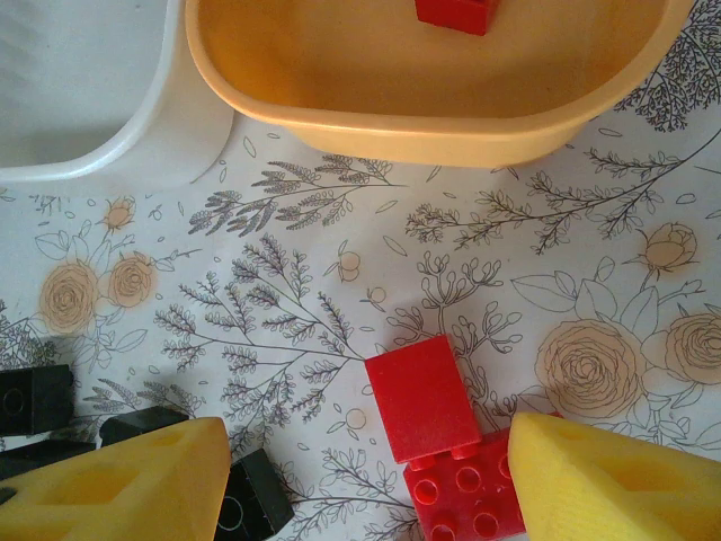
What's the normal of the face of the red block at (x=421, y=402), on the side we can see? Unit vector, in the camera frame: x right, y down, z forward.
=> [-0.25, -0.14, -0.96]
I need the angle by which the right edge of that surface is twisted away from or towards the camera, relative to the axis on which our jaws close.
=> 14° towards the camera
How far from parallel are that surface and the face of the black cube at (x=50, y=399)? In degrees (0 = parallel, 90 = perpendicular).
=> 89°
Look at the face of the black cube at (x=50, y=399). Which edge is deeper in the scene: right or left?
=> the right edge
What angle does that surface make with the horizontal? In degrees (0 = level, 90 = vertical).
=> 88°
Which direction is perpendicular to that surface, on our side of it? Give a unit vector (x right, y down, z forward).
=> [0.97, -0.16, -0.20]
